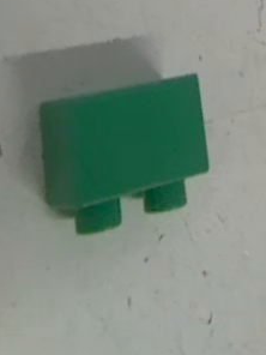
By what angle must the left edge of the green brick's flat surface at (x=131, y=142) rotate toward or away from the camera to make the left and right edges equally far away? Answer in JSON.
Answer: {"turn": "away", "degrees": 27}
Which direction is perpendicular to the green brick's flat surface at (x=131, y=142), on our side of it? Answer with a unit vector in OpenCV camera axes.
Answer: [0.46, -0.02, -0.89]
